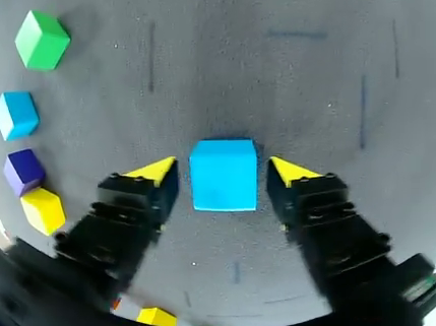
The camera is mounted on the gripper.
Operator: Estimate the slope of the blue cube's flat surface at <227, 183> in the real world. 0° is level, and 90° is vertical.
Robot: 0°
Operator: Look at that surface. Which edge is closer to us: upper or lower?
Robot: the upper edge
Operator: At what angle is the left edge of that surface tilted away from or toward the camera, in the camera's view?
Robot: 4° away from the camera
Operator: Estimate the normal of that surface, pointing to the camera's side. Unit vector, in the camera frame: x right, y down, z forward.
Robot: (-0.10, 0.36, -0.93)
